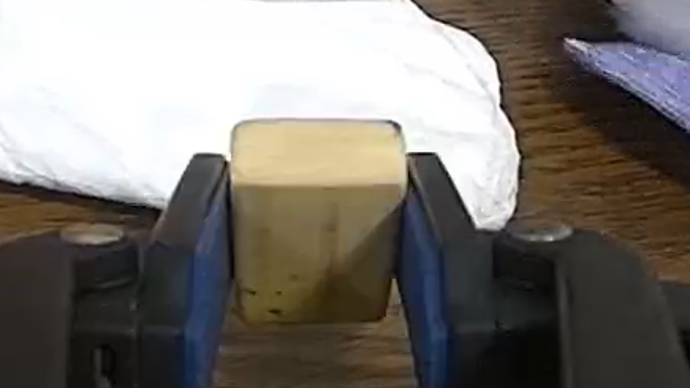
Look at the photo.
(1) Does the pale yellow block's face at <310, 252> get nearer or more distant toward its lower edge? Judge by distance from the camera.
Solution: more distant
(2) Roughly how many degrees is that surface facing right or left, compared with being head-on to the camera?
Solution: 1 degree right
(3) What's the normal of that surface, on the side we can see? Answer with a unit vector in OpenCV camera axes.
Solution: [0.04, 0.50, -0.86]
